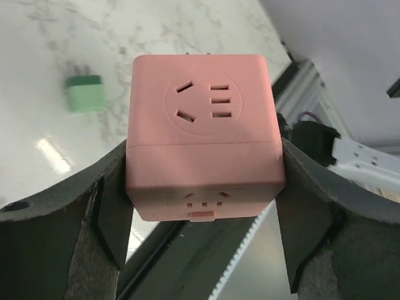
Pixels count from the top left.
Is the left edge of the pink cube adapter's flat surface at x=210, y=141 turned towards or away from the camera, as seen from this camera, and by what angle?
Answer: 4 degrees towards.
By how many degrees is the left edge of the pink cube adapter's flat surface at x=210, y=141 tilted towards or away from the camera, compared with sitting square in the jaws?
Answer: 4 degrees towards.
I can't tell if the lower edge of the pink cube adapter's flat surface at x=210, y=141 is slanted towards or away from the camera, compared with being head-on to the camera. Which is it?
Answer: Towards.
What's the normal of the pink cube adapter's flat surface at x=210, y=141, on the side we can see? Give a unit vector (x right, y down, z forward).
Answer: x=0.04, y=-0.38, z=-0.93
